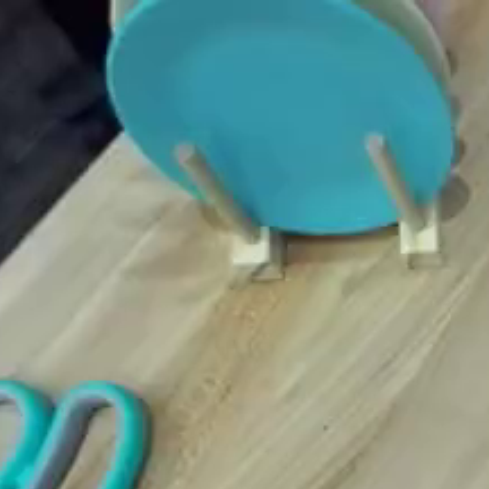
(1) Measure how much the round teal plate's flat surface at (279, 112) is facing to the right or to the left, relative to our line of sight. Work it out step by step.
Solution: Normal (right, down, forward): x=-0.14, y=0.75, z=-0.65
Result: 11° left.
